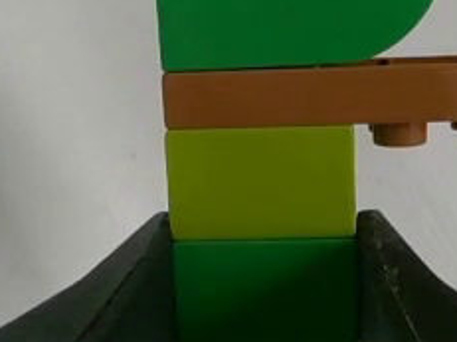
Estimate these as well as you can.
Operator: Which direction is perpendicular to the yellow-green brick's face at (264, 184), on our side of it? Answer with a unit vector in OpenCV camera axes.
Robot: [-0.09, 0.20, -0.98]
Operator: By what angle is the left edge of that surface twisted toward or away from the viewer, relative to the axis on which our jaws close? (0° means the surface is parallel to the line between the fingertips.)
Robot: 0 deg
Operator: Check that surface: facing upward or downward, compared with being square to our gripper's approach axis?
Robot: Upward
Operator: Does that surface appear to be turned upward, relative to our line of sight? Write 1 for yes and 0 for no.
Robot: 0
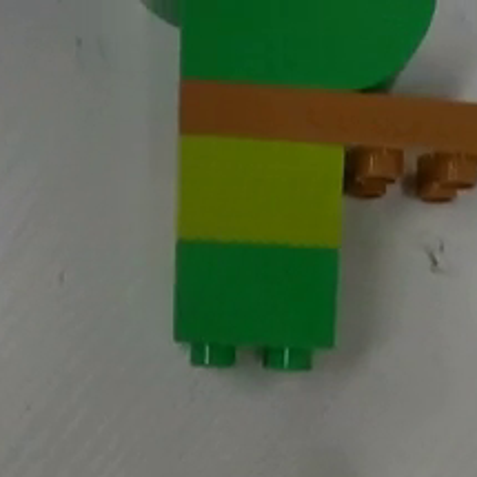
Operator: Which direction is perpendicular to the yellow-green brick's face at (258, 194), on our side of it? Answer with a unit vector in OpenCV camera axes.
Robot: [0.05, -0.13, -0.99]
